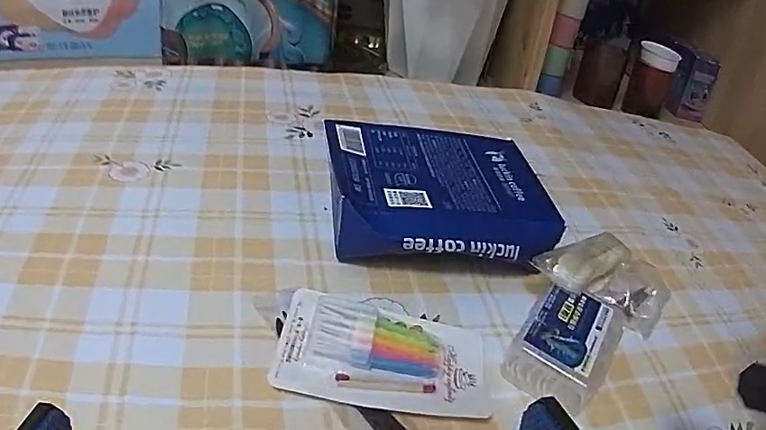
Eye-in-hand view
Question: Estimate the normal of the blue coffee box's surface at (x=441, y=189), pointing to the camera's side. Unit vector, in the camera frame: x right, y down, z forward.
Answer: [0.16, -0.80, -0.58]

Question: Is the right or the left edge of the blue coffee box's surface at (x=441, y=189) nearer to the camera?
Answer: Left.

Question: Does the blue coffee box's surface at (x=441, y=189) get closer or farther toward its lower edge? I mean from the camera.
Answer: Closer.

